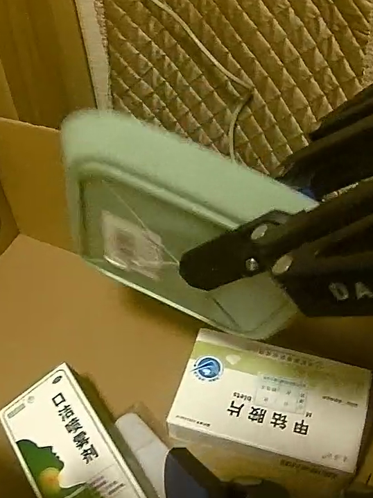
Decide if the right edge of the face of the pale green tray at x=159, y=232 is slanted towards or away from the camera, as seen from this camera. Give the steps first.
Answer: Normal (right, down, forward): x=-0.39, y=0.76, z=-0.51
Result: towards the camera
